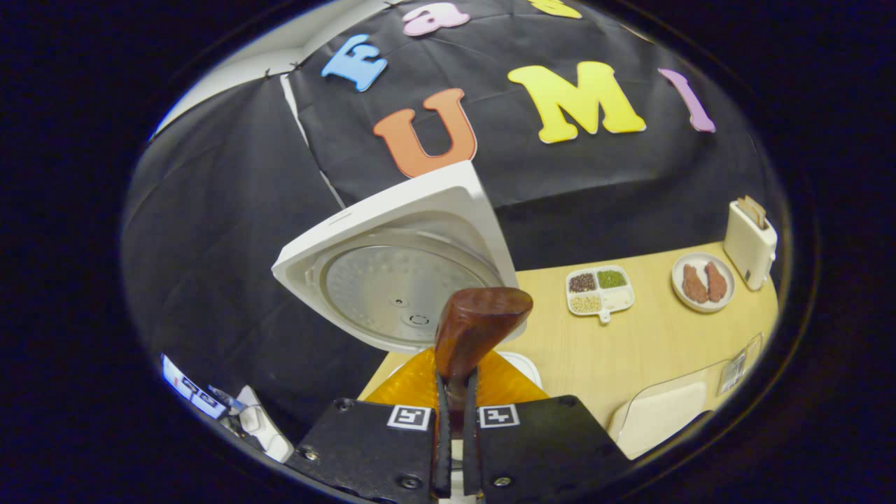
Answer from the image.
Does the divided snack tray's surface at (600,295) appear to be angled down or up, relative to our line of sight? Up
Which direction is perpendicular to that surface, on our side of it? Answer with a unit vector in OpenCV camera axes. (-0.40, -0.81, -0.43)
